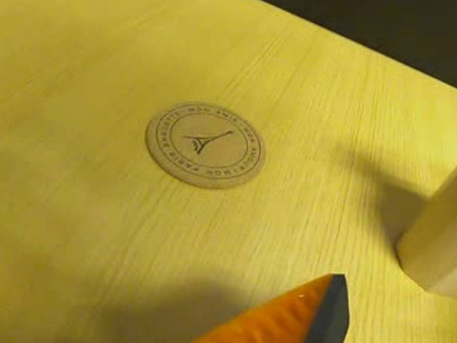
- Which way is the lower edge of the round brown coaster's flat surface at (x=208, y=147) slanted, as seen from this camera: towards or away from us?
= Towards
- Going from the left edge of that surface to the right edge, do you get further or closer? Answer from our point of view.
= Further
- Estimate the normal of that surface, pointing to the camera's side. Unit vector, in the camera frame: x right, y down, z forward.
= x=0.23, y=-0.61, z=-0.75
